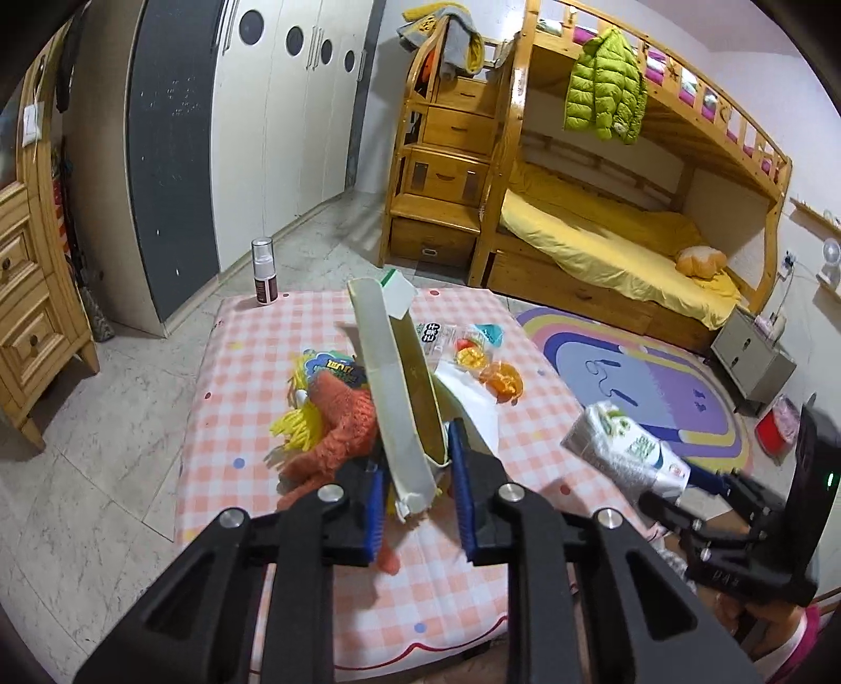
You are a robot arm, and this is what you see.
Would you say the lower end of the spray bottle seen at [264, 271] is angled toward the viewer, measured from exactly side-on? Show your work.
Ends: lower [269, 305]; upper [260, 238]
Axis, upper to lower (right, down, forward): [-0.06, 0.85, 0.52]
Result: no
